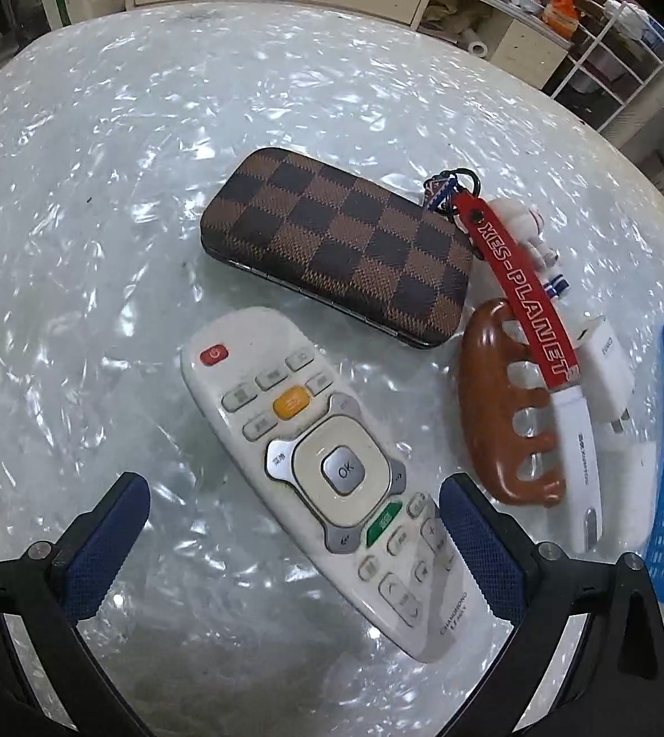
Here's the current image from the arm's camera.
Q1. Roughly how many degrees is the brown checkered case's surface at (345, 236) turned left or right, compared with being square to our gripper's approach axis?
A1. 6° right

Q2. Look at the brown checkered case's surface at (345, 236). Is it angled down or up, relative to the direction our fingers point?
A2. up

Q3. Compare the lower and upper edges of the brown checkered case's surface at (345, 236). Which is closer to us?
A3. lower

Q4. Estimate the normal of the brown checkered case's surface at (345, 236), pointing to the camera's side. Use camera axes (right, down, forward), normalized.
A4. (0.20, -0.20, -0.96)

